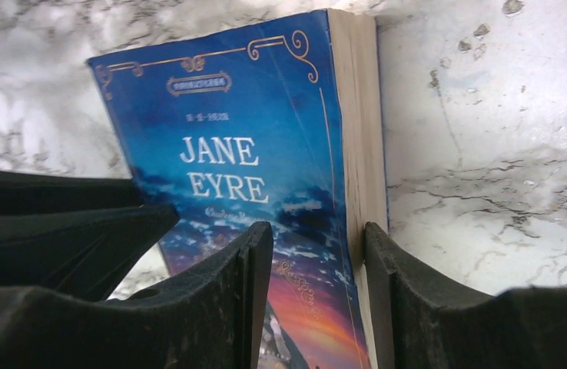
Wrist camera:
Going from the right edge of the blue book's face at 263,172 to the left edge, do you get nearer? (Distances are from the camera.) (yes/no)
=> no
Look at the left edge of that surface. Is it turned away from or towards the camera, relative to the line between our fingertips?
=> away from the camera
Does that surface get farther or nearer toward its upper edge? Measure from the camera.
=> nearer
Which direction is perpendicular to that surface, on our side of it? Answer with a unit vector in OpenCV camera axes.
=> x=-0.56, y=0.40, z=-0.72
